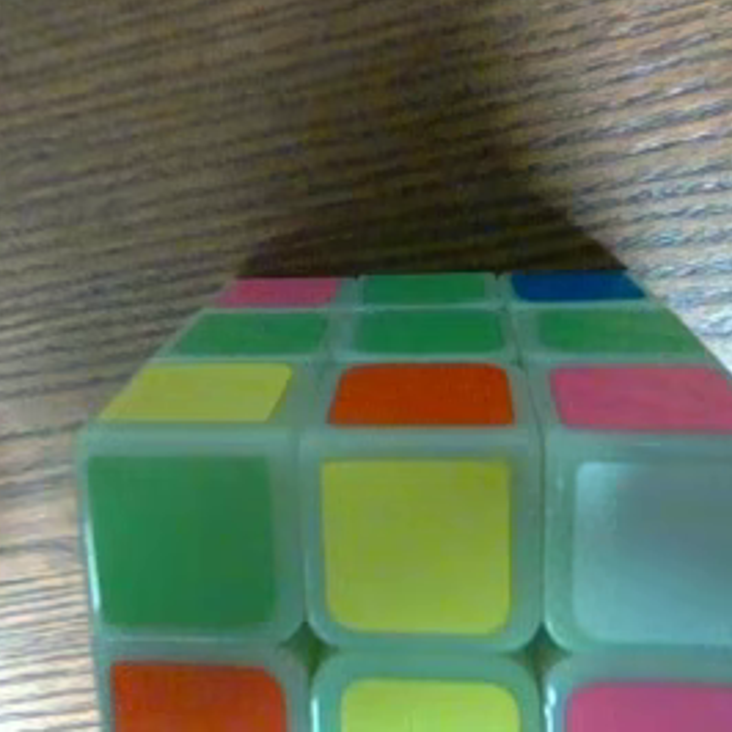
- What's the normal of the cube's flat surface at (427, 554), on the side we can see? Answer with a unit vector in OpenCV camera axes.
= [-0.08, 0.31, -0.95]
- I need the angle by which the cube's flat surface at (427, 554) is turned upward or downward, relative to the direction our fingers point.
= 15° upward.
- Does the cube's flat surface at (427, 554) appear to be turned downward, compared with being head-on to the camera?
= Yes.
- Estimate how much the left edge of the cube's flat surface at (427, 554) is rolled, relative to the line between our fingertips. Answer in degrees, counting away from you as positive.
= 6
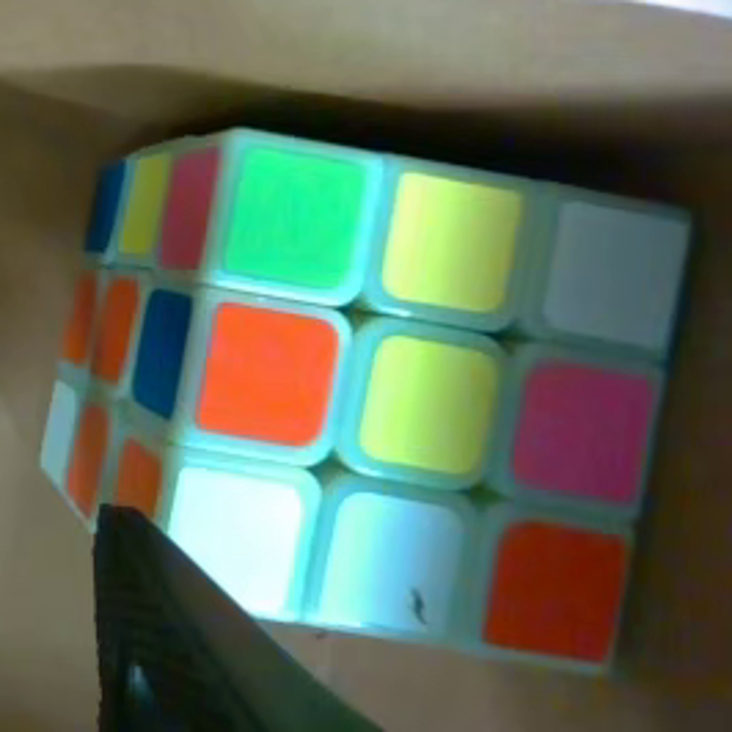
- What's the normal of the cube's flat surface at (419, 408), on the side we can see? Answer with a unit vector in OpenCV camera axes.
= [0.50, 0.13, -0.85]
